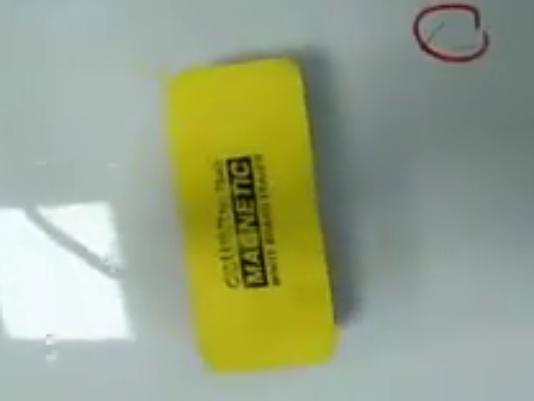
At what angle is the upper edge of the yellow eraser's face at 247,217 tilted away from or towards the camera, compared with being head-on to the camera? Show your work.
Normal (right, down, forward): (-0.03, 0.08, -1.00)
Result: 7 degrees towards the camera
